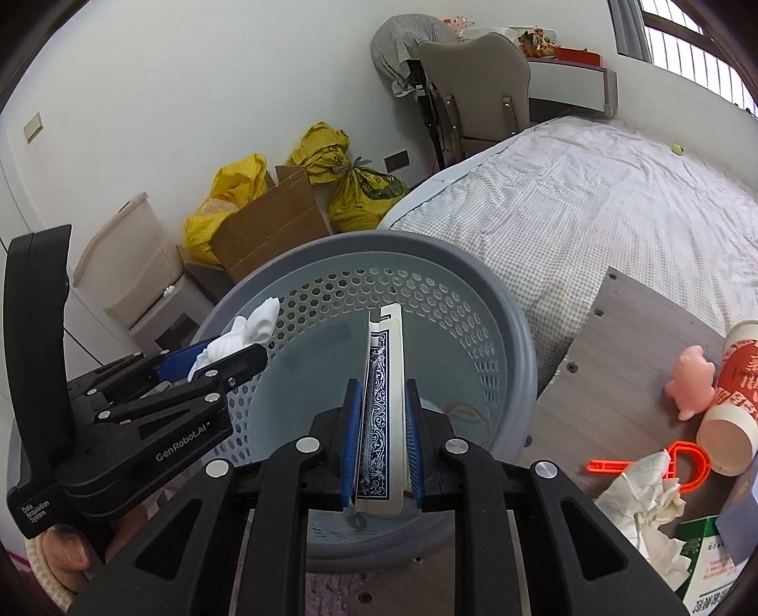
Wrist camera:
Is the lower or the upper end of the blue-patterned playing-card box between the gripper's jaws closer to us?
lower
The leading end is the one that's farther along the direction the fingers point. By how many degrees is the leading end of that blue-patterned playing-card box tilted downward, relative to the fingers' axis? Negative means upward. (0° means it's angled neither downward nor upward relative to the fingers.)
-33
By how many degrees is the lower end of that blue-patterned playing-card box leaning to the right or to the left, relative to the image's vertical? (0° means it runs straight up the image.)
left by 3 degrees
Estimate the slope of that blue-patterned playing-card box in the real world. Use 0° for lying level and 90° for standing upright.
4 degrees
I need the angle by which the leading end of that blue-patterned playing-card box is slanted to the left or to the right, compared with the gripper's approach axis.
right by 3 degrees
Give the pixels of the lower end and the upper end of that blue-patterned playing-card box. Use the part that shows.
(378, 516) and (388, 303)
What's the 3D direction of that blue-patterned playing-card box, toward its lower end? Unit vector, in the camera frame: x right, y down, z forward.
x=-0.05, y=0.70, z=-0.71
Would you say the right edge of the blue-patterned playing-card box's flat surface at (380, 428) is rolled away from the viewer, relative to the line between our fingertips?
no
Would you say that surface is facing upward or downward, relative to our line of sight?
up
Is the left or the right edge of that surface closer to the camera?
right
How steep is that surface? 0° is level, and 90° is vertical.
5 degrees
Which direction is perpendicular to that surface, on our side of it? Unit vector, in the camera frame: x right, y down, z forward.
x=-0.30, y=-0.69, z=-0.66
